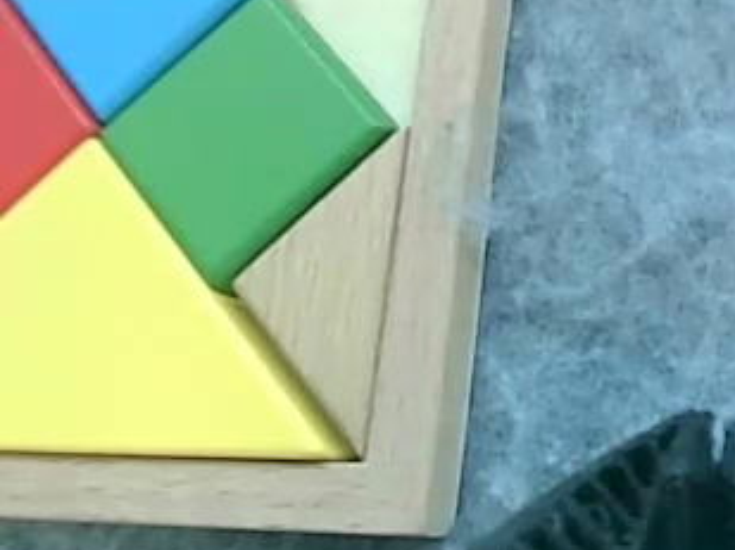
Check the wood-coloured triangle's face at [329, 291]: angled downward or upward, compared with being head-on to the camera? upward
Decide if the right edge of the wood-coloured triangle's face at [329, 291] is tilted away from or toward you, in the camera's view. toward me
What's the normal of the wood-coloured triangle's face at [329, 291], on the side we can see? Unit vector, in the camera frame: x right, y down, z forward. [-0.50, -0.23, -0.84]
